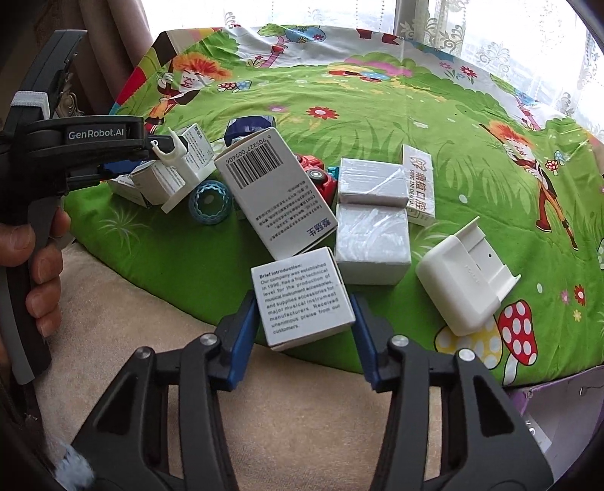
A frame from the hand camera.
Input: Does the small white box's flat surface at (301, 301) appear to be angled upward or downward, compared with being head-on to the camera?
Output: up
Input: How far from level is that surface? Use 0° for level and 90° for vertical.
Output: 3 degrees
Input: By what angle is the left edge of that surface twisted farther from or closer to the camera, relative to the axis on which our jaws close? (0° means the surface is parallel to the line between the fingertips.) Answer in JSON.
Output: {"direction": "farther", "degrees": 3}
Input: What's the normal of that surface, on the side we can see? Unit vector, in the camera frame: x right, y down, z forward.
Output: x=-0.06, y=-0.44, z=-0.90
